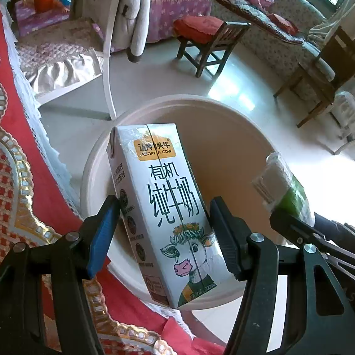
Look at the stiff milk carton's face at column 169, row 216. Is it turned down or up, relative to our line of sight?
Up
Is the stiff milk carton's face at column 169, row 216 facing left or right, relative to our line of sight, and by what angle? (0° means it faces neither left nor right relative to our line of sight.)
22° right
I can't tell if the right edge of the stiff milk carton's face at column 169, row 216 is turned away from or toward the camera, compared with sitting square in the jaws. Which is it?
Away
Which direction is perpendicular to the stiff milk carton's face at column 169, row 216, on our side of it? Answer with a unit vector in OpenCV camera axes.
[0.41, -0.34, -0.84]
